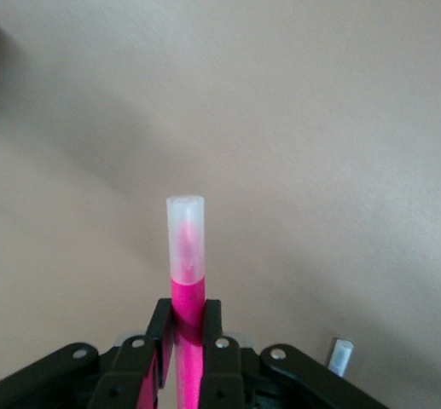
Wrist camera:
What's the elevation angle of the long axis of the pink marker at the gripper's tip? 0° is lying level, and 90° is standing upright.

1 degree

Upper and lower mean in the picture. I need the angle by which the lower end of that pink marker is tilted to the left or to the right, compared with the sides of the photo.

2 degrees right

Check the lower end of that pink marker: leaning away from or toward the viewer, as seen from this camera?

away

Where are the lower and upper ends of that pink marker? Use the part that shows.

191,408 and 184,196

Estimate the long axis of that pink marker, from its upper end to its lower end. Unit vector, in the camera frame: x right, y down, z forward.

x=0.00, y=0.97, z=0.26

